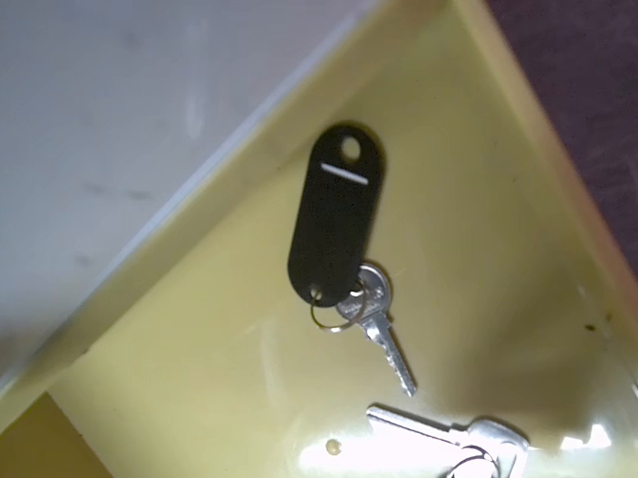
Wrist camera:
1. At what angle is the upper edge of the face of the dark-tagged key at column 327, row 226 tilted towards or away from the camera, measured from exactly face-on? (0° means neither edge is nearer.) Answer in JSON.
{"direction": "towards", "degrees": 2}
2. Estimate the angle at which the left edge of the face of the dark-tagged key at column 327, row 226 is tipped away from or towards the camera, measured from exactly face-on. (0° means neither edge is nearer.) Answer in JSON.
{"direction": "away", "degrees": 19}
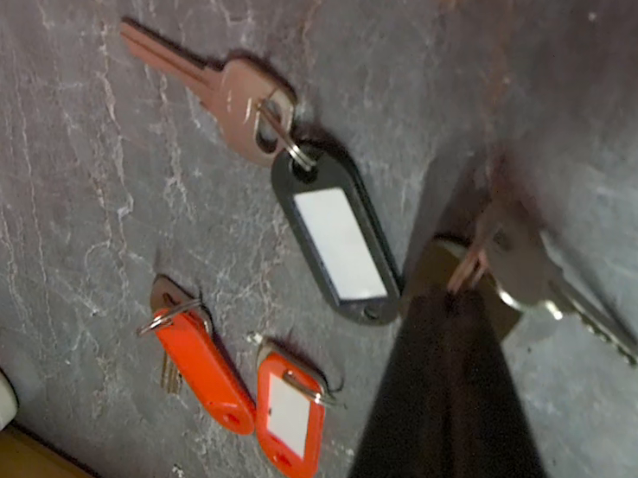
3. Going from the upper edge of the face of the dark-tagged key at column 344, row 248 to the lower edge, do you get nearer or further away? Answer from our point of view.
Further away.
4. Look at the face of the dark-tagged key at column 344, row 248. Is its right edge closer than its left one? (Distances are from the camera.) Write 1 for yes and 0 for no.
1
